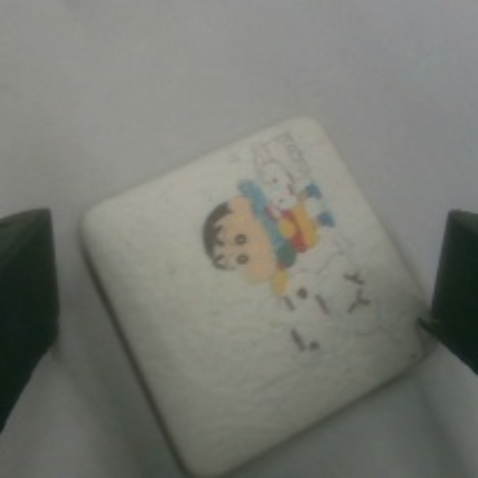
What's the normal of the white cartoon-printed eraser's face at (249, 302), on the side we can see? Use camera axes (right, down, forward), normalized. (0.12, -0.17, -0.98)
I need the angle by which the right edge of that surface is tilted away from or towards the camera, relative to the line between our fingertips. 2° away.
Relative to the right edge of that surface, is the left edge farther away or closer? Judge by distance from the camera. Closer.
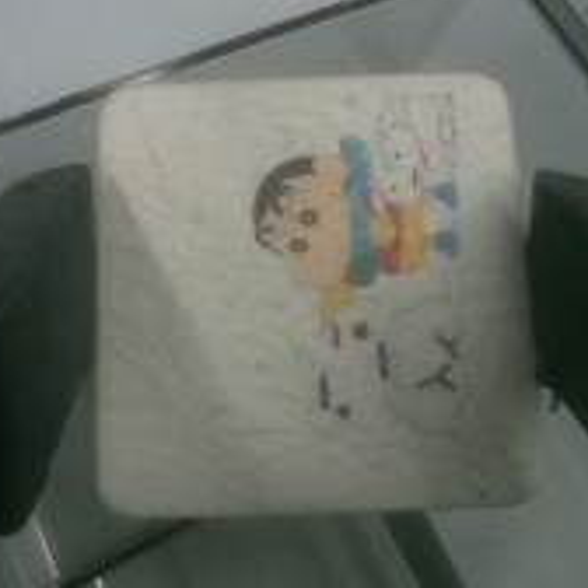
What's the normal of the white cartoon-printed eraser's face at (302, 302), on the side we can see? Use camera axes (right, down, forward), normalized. (0.06, 0.01, -1.00)
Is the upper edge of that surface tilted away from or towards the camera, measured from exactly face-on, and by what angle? 1° towards.
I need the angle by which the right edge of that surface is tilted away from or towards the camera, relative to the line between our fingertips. 1° towards.
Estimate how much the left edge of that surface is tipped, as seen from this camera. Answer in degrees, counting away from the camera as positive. -4
